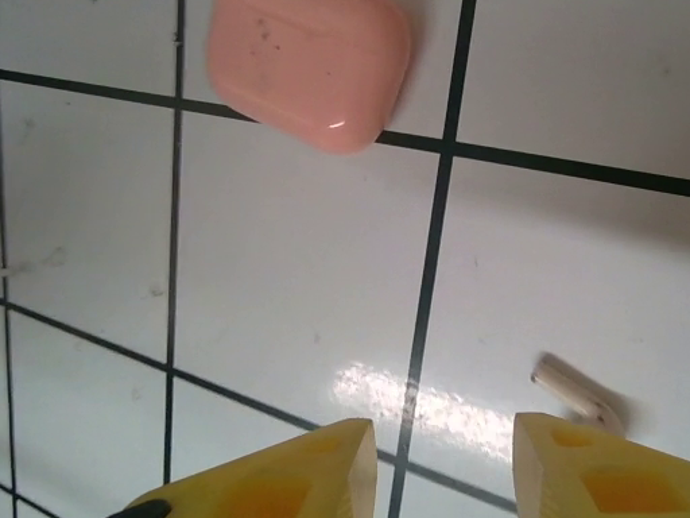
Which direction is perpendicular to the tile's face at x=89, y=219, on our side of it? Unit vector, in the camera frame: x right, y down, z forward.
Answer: [-0.52, 0.18, -0.83]
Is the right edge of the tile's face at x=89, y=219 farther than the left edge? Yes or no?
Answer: no
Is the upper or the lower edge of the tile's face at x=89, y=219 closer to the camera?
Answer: upper
